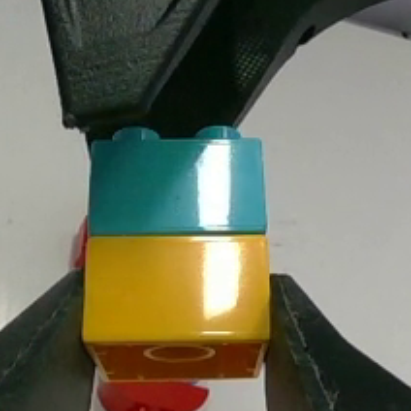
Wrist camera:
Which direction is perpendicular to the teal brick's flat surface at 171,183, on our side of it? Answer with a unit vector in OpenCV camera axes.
[-0.01, -0.39, -0.92]
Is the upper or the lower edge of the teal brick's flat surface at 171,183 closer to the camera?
the lower edge
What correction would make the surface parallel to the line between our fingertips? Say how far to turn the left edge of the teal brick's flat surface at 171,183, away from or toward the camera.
0°
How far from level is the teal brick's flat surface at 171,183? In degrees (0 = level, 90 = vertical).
26°
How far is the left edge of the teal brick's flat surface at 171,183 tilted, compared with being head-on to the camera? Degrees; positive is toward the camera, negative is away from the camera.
-3
